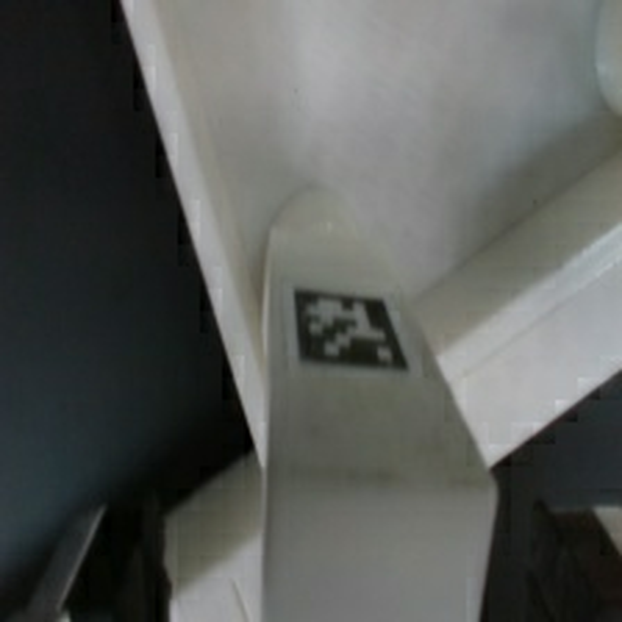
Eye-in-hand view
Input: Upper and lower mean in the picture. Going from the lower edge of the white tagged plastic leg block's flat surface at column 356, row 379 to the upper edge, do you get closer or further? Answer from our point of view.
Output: Further
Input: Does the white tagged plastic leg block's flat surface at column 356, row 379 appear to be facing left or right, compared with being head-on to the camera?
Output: Right
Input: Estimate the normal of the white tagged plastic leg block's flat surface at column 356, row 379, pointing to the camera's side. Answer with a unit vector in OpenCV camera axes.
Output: [0.09, -0.93, -0.36]
